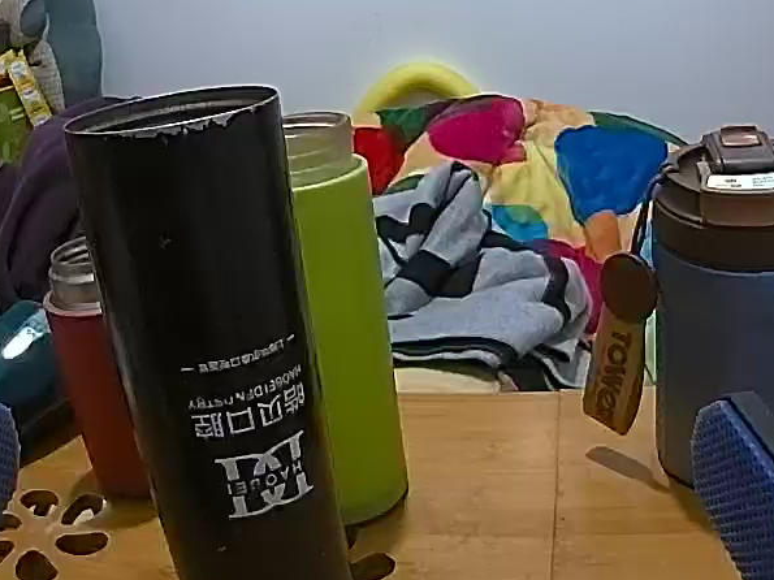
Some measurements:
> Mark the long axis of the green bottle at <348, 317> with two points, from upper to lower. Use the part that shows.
<320, 111> and <376, 522>
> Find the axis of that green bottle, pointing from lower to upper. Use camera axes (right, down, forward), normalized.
[-0.11, -0.92, -0.38]
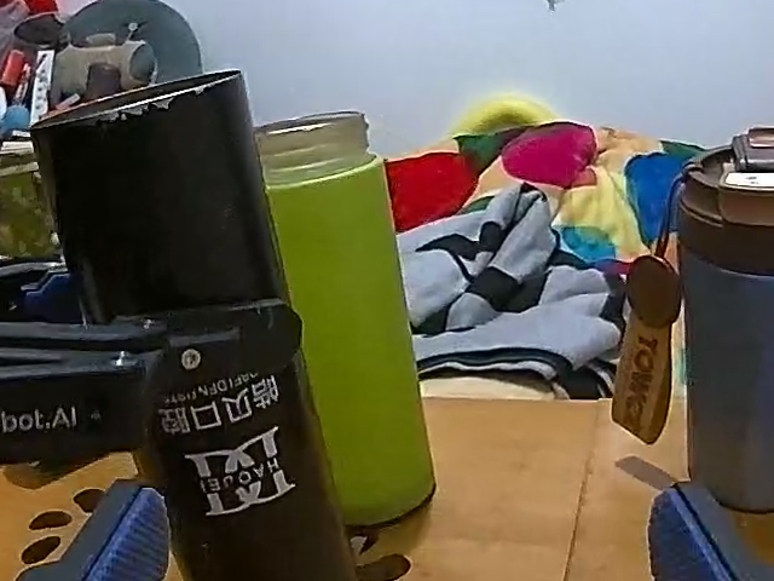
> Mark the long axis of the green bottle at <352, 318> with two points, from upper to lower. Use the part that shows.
<313, 114> and <394, 522>
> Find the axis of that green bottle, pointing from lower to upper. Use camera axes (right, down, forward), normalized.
[-0.17, -0.93, -0.32]
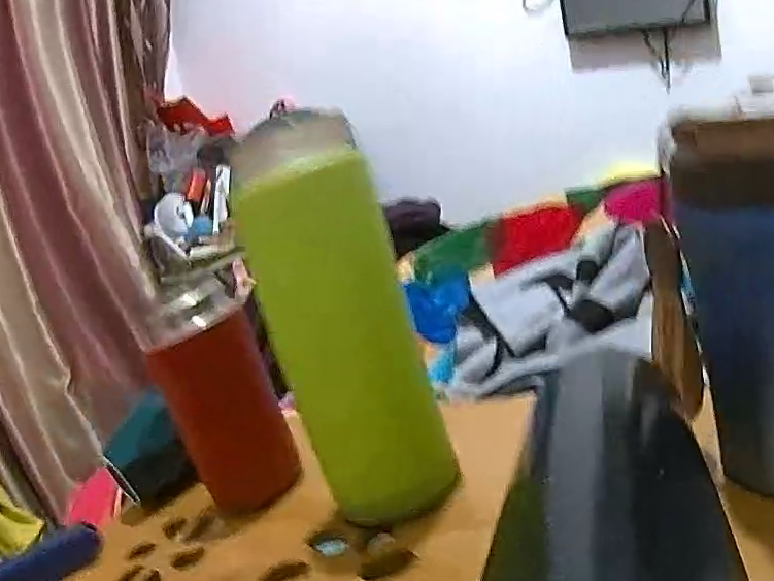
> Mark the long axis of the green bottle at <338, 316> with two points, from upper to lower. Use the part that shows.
<285, 113> and <407, 518>
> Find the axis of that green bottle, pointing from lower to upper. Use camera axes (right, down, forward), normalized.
[-0.28, -0.94, -0.18]
